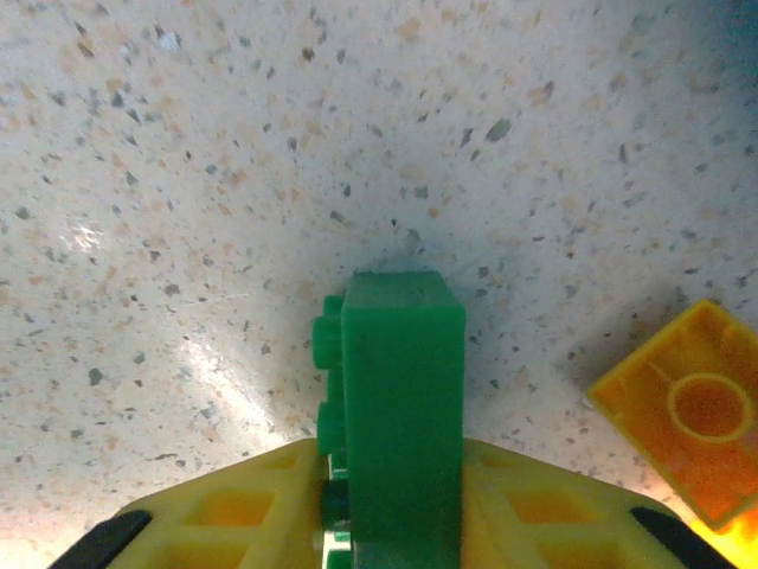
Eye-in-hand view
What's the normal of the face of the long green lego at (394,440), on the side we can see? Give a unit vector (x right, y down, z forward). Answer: [0.03, 0.19, -0.98]
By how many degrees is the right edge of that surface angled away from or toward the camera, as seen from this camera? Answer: 4 degrees away from the camera.
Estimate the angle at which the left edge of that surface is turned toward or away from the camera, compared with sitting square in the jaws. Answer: 2 degrees toward the camera.
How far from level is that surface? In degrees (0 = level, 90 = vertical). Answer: 2 degrees.
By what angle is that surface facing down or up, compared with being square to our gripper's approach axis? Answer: 15 degrees up.
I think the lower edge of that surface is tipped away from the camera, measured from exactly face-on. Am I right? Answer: Yep.
